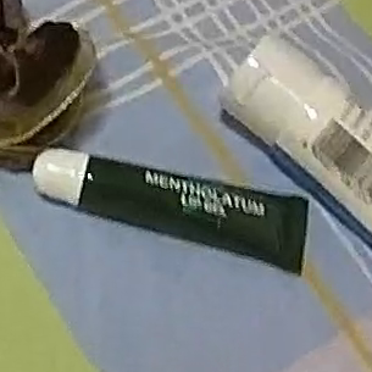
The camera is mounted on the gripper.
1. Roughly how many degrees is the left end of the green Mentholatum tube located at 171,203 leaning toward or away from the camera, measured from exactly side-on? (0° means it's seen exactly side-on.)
toward by 6 degrees
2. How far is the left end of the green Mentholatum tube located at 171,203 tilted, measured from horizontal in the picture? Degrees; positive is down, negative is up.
-15
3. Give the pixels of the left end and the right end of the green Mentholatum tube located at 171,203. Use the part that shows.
32,166 and 310,240
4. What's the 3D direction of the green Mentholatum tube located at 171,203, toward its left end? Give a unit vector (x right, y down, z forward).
[-0.96, -0.25, -0.12]
